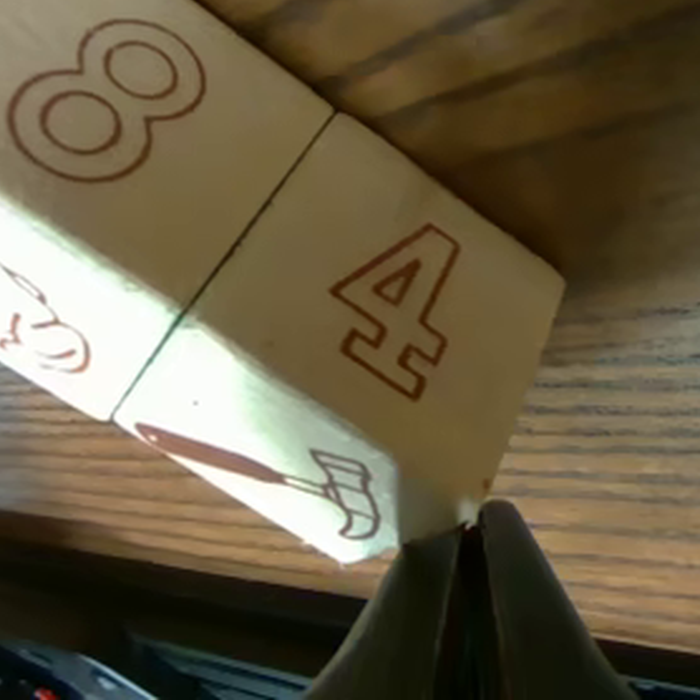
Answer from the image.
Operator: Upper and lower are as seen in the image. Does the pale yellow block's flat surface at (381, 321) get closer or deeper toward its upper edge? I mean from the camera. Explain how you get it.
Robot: Normal (right, down, forward): x=0.33, y=-0.26, z=-0.91
Result: Deeper
